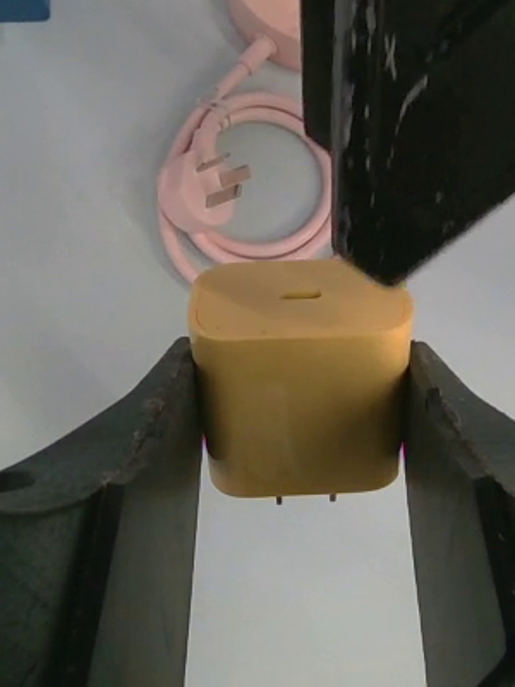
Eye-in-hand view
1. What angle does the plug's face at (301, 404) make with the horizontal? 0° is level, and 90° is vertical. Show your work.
Normal (right, down, forward): x=-0.03, y=0.48, z=-0.88
Up: x=0.03, y=-0.16, z=-0.99
Result: 38 deg
